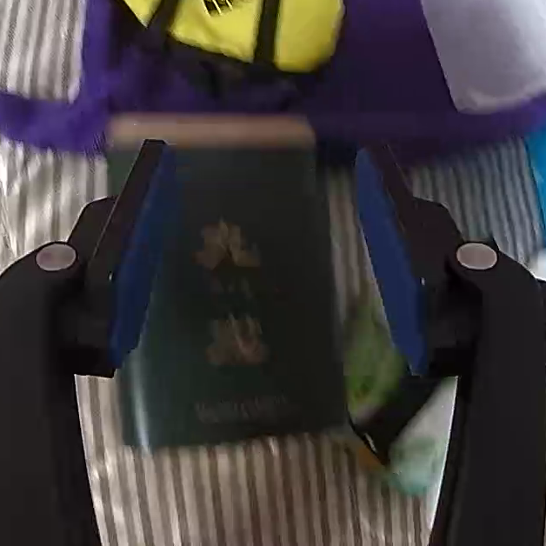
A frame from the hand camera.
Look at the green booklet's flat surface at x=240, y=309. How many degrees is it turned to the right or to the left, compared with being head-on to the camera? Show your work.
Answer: Normal (right, down, forward): x=0.25, y=-0.08, z=-0.97
Result: 11° right
